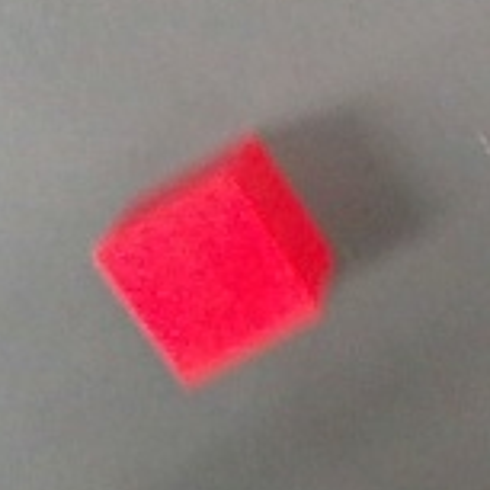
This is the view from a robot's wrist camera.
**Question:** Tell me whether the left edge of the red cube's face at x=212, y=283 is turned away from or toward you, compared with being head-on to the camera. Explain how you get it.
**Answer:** Normal (right, down, forward): (-0.16, 0.27, -0.95)
Result: Away from me

